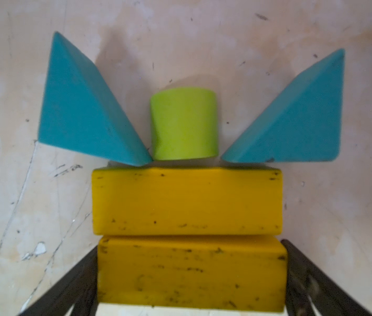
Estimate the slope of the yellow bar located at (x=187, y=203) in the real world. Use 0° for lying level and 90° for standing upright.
0°
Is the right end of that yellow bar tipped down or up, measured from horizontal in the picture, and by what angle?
2° up
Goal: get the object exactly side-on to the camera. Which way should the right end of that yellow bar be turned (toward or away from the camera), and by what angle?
Turn it 1° away from the camera
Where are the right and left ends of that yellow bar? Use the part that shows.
(x=285, y=200) and (x=89, y=206)
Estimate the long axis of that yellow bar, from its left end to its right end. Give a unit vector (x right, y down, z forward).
(1.00, -0.03, -0.01)
